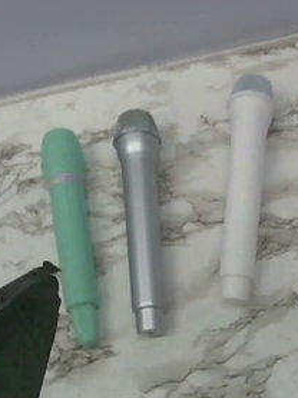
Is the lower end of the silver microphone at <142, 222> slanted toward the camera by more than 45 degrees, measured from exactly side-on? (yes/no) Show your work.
Ends: lower <151, 336>; upper <134, 109>
Axis, upper to lower (right, down, forward): x=0.07, y=0.89, z=-0.45
Result: no
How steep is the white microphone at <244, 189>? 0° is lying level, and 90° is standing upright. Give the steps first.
Ends: upper <253, 74>; lower <235, 302>
Axis, lower to upper (right, down, forward): x=0.13, y=-0.92, z=0.36
Up: x=-0.36, y=-0.46, z=-0.81
Result: 5 degrees
